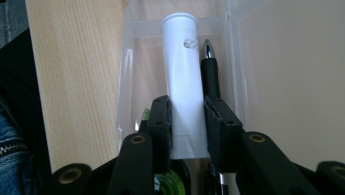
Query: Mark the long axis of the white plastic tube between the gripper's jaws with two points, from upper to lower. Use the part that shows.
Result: (180, 12) and (192, 158)
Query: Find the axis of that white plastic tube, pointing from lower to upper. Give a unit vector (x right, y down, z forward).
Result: [-0.07, -0.99, 0.13]
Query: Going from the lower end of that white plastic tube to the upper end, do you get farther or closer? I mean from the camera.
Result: Farther.
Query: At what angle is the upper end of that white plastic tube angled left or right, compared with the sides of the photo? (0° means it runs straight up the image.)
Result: 5 degrees left.
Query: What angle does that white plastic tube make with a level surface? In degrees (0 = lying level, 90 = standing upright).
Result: 4 degrees.
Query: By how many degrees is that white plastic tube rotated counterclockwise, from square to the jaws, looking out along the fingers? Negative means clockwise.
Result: 5
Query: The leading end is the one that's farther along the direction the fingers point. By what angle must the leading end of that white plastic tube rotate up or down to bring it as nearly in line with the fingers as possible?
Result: Turn it 65 degrees down.
